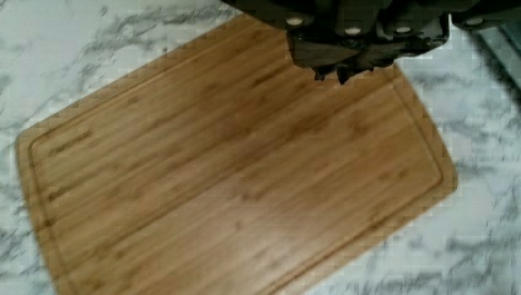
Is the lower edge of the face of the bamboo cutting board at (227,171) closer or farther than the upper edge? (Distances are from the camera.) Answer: closer
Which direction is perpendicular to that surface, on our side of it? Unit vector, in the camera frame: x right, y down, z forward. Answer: [-0.01, -0.24, -0.97]
